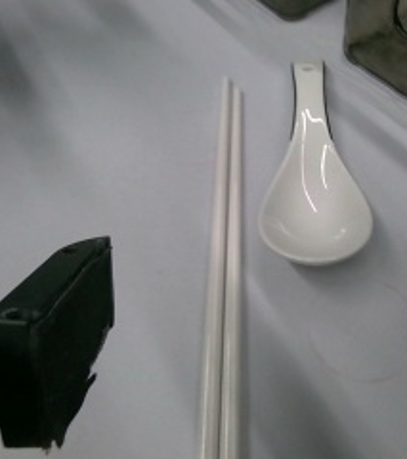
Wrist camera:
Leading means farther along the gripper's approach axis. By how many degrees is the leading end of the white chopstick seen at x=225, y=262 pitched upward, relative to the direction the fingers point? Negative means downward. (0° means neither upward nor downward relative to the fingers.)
41
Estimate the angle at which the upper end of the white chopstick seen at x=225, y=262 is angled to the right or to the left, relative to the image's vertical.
right by 2°
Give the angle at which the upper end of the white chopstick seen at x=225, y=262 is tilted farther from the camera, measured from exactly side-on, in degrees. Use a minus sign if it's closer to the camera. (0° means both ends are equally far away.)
32
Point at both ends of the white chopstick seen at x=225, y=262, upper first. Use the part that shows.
x=231, y=79 and x=218, y=458
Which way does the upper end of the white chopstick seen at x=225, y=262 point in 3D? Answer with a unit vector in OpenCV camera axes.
(0.06, -0.86, 0.51)
